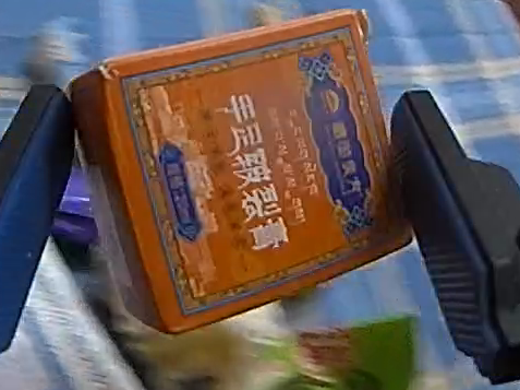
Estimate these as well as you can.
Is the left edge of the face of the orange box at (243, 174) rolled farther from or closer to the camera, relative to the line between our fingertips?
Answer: closer to the camera
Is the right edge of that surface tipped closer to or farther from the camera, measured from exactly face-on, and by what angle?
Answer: farther from the camera by 19 degrees
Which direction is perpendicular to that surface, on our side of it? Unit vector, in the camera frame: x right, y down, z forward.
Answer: (0.34, 0.03, -0.94)
